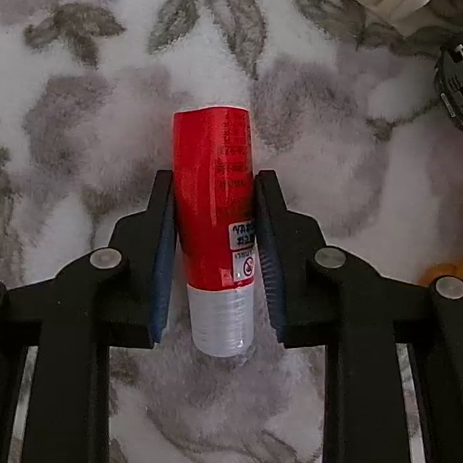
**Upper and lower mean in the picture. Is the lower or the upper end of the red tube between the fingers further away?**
lower

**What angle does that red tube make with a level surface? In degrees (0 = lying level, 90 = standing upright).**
11°

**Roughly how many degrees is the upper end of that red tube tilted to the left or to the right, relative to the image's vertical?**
left by 2°

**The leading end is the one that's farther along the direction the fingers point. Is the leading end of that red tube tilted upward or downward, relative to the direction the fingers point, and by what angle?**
up by 69°

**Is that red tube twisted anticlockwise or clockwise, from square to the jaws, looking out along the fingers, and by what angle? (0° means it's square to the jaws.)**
anticlockwise by 3°

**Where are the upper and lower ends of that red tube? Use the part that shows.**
(214, 106) and (223, 358)

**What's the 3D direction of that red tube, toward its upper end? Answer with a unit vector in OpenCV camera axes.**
x=-0.03, y=-0.96, z=-0.28

